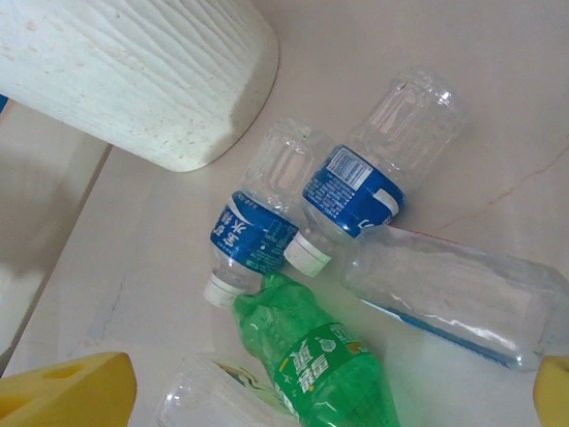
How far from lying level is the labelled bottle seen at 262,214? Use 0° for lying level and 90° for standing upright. 8°
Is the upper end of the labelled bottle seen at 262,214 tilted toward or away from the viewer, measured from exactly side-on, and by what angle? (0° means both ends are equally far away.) toward by 6°
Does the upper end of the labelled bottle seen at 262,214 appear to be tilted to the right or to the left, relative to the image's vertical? right
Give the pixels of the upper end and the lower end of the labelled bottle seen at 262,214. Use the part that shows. 301,122 and 222,308
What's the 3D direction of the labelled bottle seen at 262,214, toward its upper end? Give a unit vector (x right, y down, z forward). [0.39, -0.92, -0.07]
